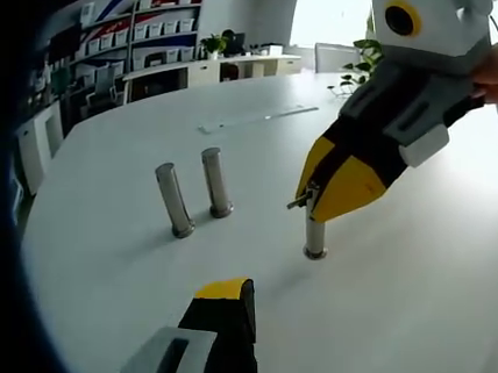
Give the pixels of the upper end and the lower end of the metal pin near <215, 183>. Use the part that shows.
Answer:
<209, 148> and <223, 217>
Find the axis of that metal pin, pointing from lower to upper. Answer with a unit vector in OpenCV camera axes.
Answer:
[-0.13, -0.85, -0.52]
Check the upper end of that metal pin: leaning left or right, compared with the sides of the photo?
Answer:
left
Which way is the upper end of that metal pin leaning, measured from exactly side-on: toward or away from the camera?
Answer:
toward the camera
